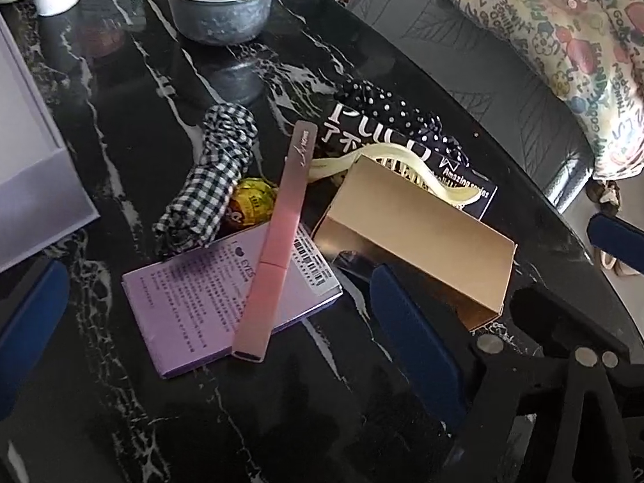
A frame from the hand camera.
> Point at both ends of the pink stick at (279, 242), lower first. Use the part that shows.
(246, 360) and (307, 122)
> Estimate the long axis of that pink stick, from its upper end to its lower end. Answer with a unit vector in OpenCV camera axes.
x=-0.14, y=0.85, z=-0.52
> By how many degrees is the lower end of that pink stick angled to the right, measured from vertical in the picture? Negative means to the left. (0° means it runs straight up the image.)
-14
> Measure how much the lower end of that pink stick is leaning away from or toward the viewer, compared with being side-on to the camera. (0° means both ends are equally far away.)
Toward the viewer by 33°
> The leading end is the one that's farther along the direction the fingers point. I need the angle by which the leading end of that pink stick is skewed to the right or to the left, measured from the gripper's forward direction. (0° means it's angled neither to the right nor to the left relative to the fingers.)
To the right by 21°
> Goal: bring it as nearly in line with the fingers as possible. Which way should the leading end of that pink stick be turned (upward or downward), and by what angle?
Turn it downward by 33°
